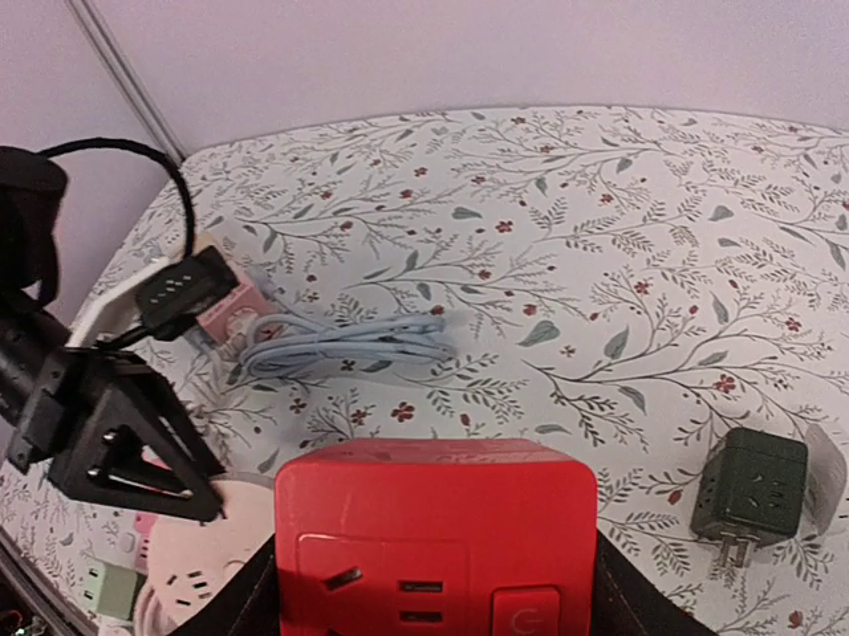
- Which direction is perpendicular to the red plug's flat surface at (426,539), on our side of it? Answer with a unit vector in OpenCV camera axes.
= [-0.06, -0.17, -0.98]
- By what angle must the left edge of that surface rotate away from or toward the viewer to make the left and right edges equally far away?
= Turn it 3 degrees toward the viewer
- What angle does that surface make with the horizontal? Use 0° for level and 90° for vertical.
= 28 degrees
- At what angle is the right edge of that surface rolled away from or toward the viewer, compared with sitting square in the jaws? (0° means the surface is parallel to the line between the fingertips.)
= 2 degrees toward the viewer
